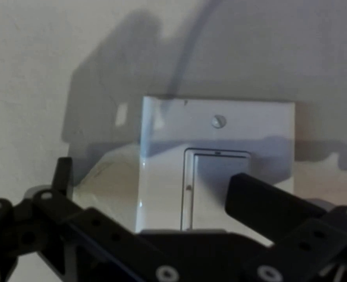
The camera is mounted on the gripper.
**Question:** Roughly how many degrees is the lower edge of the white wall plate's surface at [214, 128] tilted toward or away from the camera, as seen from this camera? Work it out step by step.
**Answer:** Normal (right, down, forward): (0.16, -0.07, -0.98)
Result: toward by 7°

